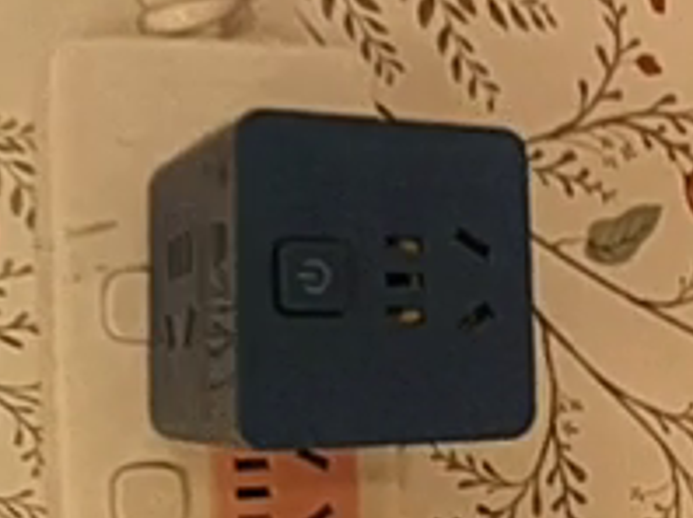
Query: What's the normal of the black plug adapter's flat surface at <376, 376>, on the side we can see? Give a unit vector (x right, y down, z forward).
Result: [0.41, -0.10, -0.91]
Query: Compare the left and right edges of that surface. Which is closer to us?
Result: Left.
